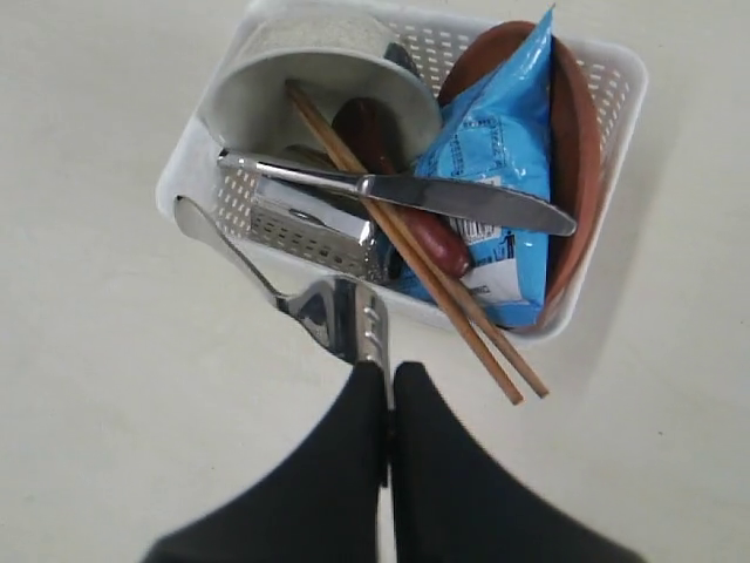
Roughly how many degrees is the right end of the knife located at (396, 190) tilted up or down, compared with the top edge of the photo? 10° down
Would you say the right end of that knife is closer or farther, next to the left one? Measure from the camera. Closer
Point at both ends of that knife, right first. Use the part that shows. (577, 220) and (218, 159)
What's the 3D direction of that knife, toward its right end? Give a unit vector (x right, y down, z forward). x=0.76, y=0.23, z=-0.61
